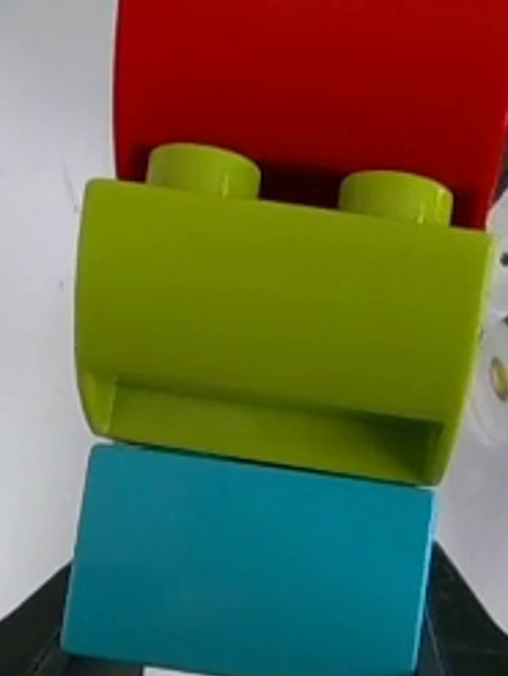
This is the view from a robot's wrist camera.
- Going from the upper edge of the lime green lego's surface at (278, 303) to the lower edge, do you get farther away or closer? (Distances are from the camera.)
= farther away
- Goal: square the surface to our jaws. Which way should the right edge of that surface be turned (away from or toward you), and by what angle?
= turn it 5 degrees away from me
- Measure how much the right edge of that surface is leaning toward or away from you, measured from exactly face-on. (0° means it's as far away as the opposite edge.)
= 6 degrees toward
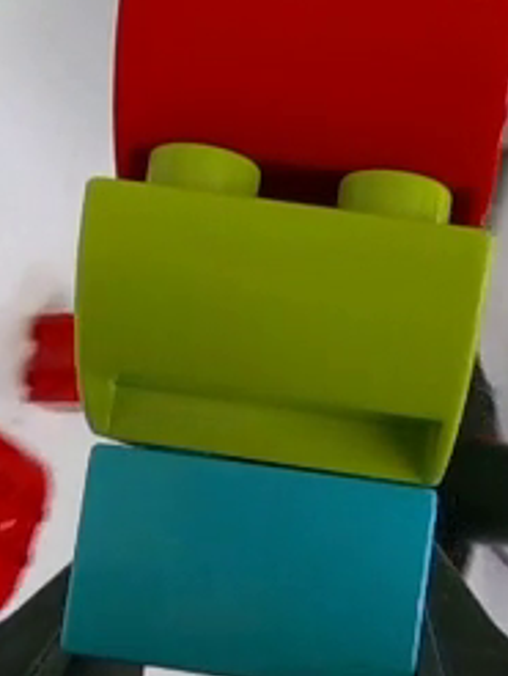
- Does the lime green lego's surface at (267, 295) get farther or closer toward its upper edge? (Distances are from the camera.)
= closer
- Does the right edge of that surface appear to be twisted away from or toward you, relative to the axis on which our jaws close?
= toward
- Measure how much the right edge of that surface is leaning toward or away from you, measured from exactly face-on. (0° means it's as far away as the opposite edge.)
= 11 degrees toward
